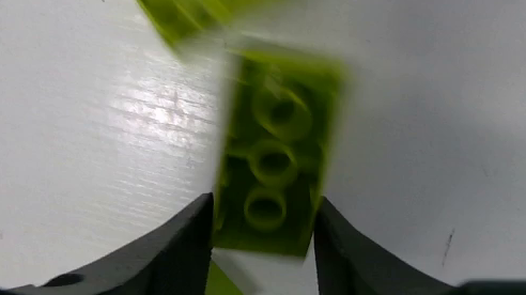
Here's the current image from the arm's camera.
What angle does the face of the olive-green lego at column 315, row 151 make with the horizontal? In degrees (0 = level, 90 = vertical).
7 degrees

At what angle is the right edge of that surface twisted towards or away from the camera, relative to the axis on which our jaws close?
Away from the camera by 2 degrees

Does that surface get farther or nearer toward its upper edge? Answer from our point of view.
Nearer

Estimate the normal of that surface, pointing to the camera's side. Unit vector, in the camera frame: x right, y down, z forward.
(-0.01, 0.32, -0.95)

